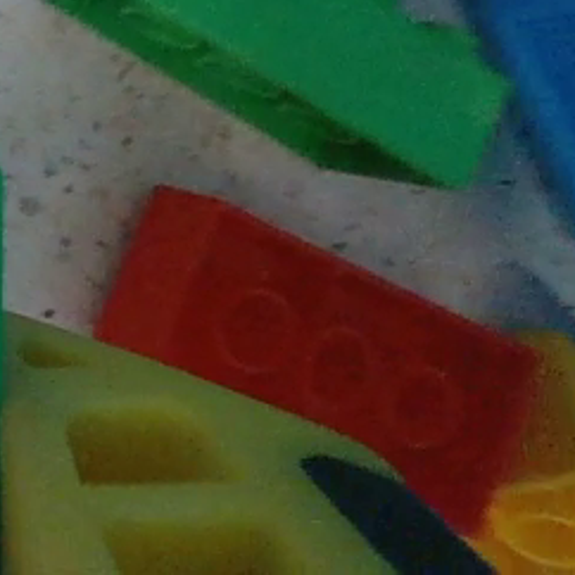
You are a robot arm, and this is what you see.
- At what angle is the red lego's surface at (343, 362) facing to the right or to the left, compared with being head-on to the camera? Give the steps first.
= Normal (right, down, forward): [0.57, 0.18, -0.80]
Result: 38 deg right
